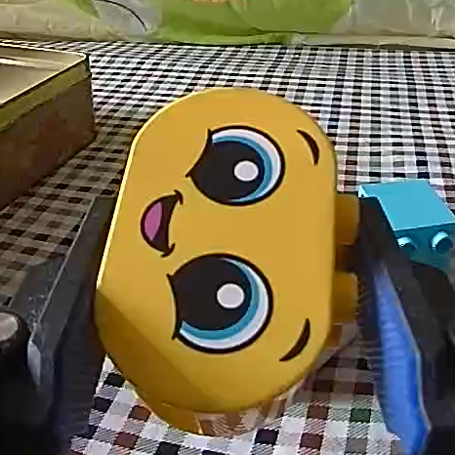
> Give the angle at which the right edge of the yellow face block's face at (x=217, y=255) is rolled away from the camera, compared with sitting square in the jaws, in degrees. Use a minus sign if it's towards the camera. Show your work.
Normal (right, down, forward): x=-0.01, y=-0.44, z=-0.90
Line between the fingertips: x=1.00, y=0.00, z=0.00
Result: -1
